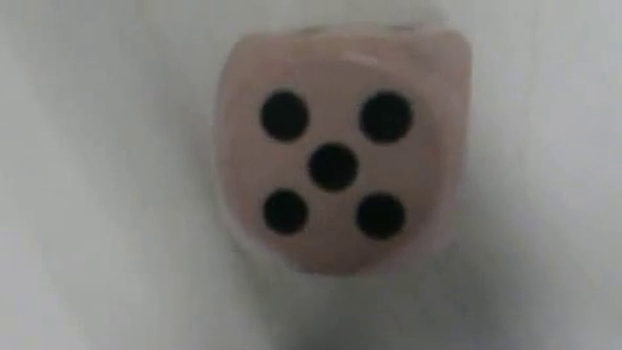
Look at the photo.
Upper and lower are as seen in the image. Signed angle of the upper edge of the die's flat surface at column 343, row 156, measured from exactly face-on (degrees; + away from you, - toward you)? -9
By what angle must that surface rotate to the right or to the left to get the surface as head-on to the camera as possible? turn it to the right by 7 degrees
